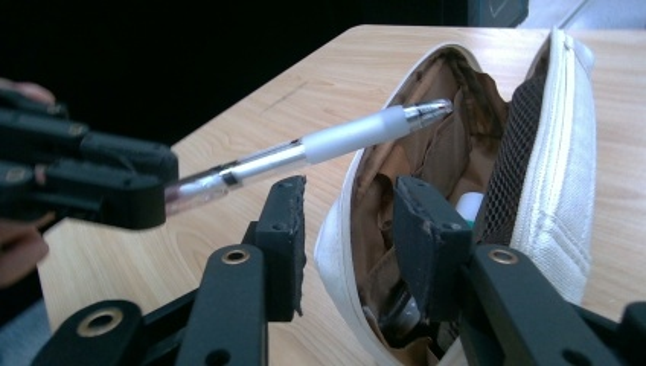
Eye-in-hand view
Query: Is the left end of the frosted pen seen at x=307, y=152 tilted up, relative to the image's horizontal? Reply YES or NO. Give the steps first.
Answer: Ends: left x=161, y=200; right x=451, y=104
Result: NO
